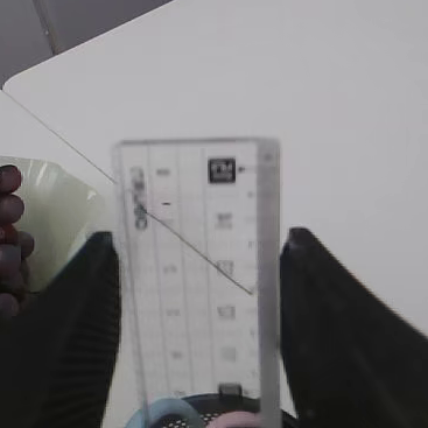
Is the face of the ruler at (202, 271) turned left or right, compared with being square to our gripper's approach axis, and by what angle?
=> Left by 1 degree.
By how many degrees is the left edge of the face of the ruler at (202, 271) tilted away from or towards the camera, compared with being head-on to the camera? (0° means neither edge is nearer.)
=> 0 degrees.
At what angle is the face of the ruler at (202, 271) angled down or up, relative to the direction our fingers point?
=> Up by 7 degrees.
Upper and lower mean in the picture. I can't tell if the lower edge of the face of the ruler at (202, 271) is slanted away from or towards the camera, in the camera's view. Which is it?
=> Away.
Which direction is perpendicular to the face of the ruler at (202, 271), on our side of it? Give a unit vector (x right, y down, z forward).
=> x=0.03, y=0.45, z=-0.89
